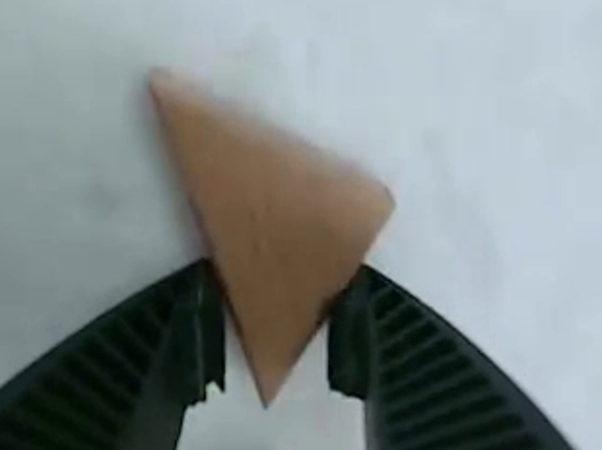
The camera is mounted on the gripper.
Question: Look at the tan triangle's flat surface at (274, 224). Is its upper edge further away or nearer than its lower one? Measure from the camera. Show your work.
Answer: Normal (right, down, forward): x=0.06, y=0.36, z=-0.93
Result: Nearer

